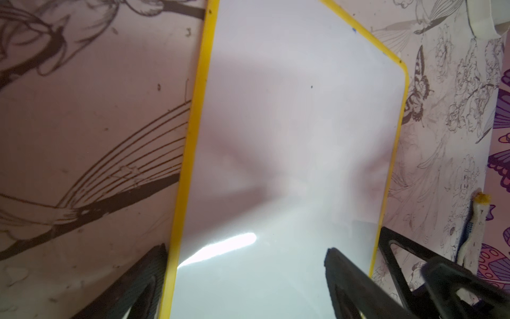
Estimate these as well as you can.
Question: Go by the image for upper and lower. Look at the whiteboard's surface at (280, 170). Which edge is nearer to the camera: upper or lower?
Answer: Upper

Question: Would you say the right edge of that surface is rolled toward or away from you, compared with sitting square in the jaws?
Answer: Away

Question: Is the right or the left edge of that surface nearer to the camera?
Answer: Left

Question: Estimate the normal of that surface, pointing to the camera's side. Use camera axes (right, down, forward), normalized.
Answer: [0.49, 0.14, -0.86]

